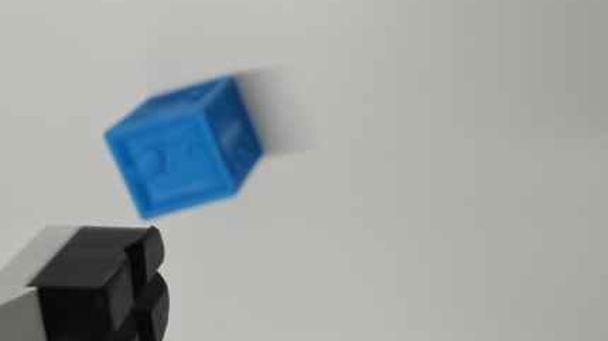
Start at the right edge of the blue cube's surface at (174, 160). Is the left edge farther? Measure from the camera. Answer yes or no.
yes
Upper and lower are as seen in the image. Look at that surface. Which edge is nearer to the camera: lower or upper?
upper
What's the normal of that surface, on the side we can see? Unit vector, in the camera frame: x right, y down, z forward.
x=-0.25, y=0.45, z=-0.86
